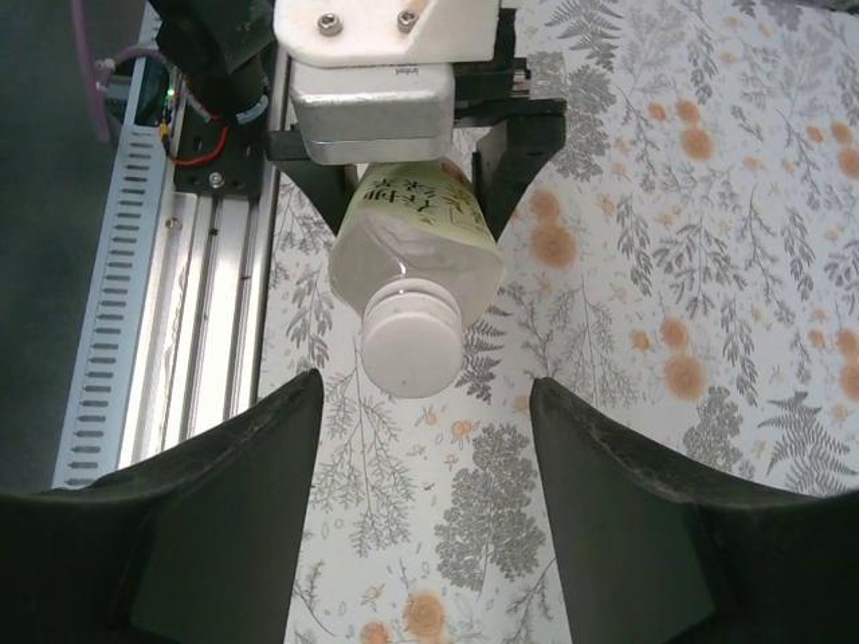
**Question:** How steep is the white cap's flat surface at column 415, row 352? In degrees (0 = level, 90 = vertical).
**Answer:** 42°.

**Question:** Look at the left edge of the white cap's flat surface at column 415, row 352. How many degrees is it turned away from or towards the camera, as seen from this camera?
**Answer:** 0°.

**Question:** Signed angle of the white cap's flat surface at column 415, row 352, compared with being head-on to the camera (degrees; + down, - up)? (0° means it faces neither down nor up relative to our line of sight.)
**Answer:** 29

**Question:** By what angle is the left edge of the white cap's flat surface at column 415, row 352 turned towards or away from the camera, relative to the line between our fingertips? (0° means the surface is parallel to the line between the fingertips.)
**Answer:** Towards by 2°.

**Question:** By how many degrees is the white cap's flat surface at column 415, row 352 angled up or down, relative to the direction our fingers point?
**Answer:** Up by 24°.

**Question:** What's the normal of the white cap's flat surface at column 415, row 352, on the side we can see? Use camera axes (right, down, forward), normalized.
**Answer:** [0.02, 0.44, -0.90]

